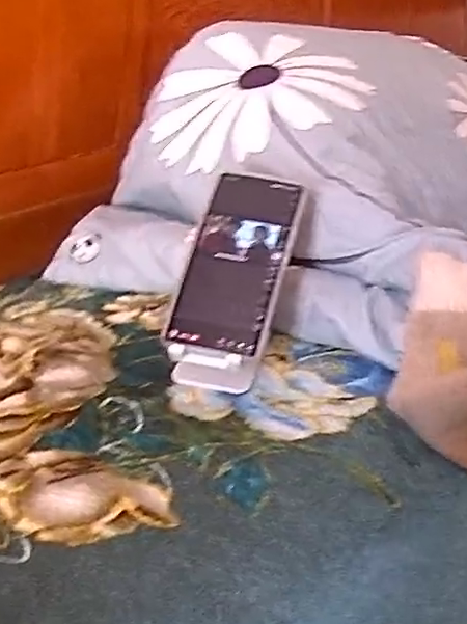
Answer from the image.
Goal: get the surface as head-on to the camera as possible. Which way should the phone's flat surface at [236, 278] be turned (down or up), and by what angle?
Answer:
turn it 26 deg down
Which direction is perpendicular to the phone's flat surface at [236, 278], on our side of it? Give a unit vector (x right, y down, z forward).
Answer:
(-0.07, -0.39, -0.92)
